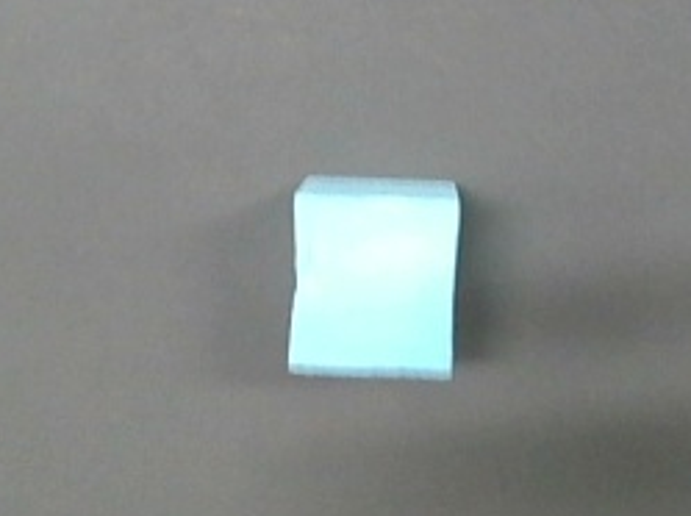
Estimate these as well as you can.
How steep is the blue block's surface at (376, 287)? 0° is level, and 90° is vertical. 17°
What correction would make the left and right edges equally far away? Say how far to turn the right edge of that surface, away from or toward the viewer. turn it toward the viewer by 2°
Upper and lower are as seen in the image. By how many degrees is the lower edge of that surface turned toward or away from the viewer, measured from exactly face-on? toward by 5°
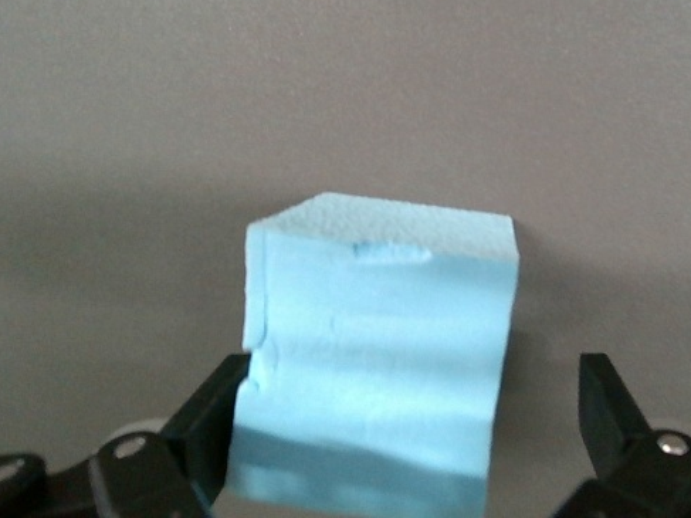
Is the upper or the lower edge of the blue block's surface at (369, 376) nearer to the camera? upper
